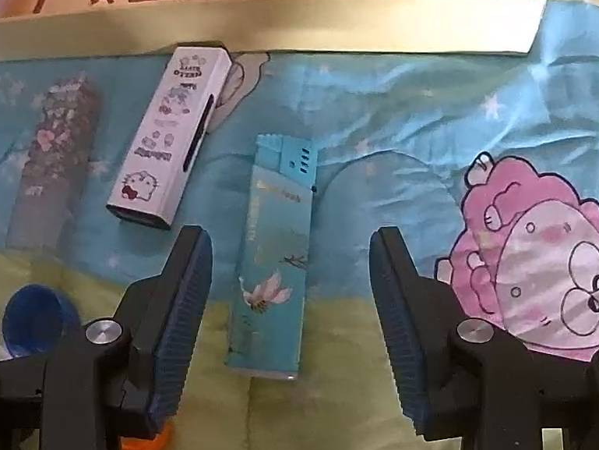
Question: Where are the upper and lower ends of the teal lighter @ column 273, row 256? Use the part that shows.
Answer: column 289, row 136 and column 257, row 376

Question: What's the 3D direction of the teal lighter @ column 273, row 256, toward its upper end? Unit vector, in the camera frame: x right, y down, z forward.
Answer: (0.10, -0.92, 0.38)

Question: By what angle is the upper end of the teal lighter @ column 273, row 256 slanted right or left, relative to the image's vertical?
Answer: 8° right.

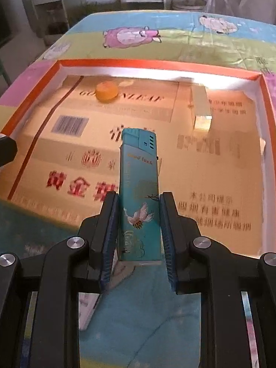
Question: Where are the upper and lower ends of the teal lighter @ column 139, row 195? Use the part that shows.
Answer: column 139, row 128 and column 140, row 262

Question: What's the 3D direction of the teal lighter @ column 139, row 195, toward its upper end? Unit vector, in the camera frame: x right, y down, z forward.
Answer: (0.00, -0.91, 0.42)

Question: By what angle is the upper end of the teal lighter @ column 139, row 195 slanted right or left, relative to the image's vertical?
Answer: 0°.

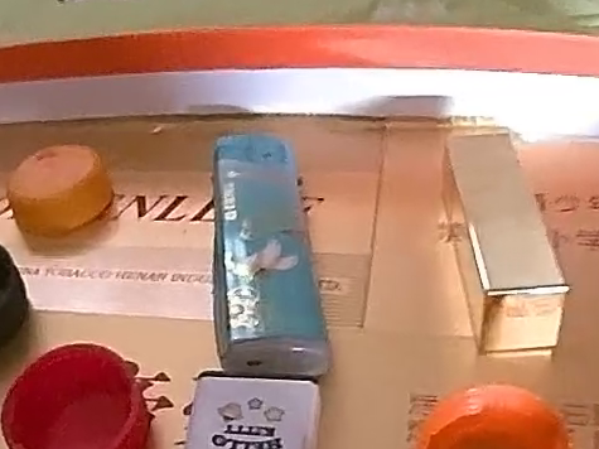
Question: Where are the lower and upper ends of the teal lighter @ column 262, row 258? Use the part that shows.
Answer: column 273, row 384 and column 251, row 132

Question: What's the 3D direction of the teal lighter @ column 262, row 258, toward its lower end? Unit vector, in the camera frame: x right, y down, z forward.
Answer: (0.09, 0.61, -0.78)

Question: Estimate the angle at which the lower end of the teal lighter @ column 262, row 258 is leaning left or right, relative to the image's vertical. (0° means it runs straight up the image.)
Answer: 5° right.

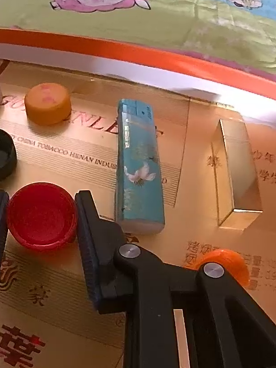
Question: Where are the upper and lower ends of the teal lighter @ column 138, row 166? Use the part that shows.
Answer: column 133, row 98 and column 139, row 234

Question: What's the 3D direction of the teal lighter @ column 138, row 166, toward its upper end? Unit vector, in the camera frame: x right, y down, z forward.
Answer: (-0.04, -0.85, 0.52)

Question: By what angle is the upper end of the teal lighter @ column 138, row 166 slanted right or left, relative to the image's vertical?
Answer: 3° left.

